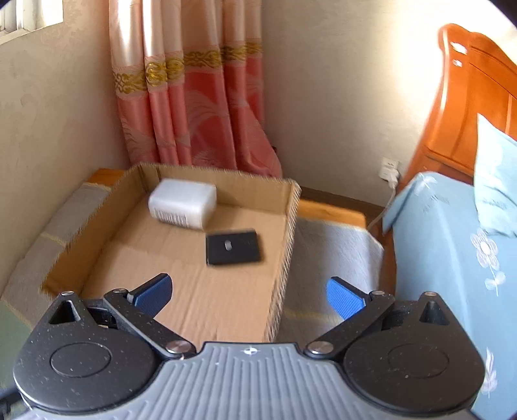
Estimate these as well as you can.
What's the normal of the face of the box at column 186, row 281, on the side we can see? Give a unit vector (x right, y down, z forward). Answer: x=0.06, y=-0.73, z=-0.68
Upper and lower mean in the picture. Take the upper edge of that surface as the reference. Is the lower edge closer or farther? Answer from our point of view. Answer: closer
